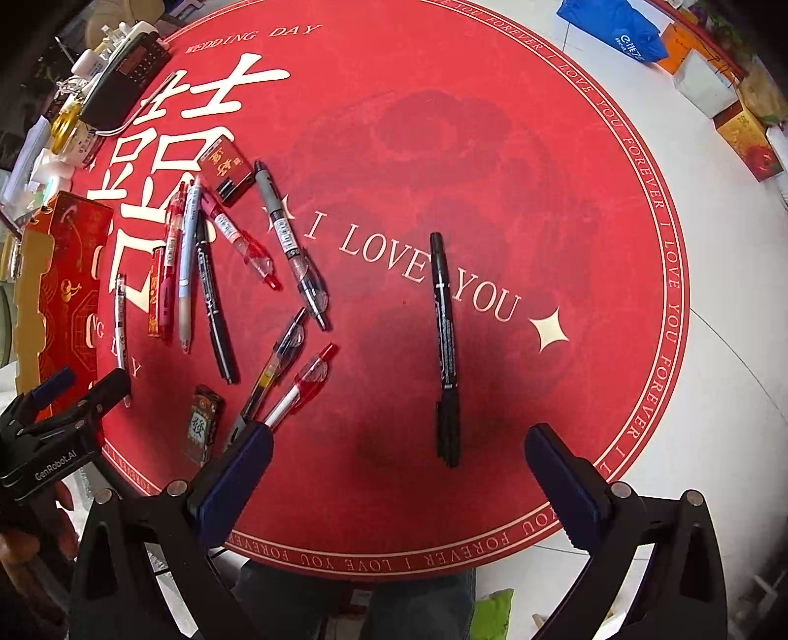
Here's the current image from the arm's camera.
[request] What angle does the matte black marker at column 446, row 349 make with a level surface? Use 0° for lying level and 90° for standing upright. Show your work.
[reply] Ends: upper column 437, row 231; lower column 449, row 468
Axis, lower to upper (right, down, forward): (-0.07, -1.00, 0.00)
Up: (-0.12, -0.02, -0.99)
Result: 1°
